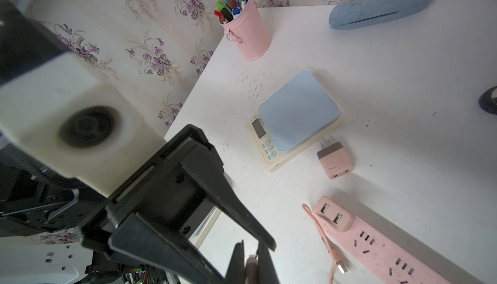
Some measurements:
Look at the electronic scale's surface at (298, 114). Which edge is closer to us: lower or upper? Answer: Lower
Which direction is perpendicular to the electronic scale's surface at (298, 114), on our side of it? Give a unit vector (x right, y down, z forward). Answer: [-0.53, -0.35, -0.77]
